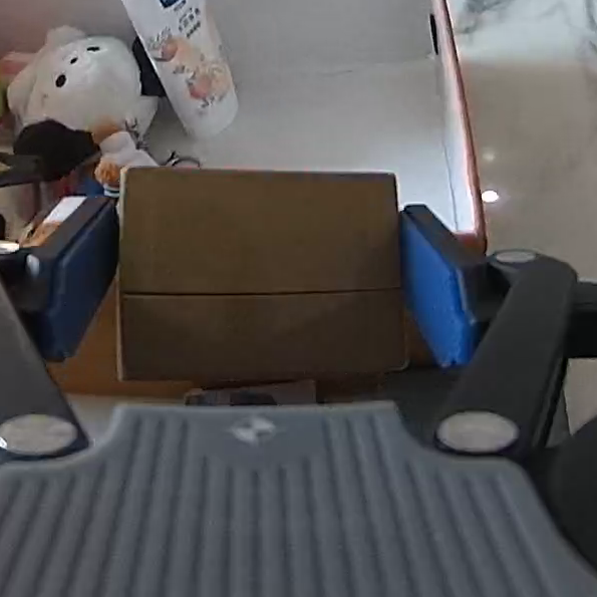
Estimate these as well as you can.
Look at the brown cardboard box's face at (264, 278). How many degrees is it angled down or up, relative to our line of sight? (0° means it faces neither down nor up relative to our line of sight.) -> 2 deg down
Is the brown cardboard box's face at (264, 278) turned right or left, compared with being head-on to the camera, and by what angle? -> 4 deg right
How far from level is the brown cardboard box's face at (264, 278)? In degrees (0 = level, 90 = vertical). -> 37 deg
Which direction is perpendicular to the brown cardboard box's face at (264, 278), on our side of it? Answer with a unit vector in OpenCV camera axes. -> (0.12, 0.06, -0.99)
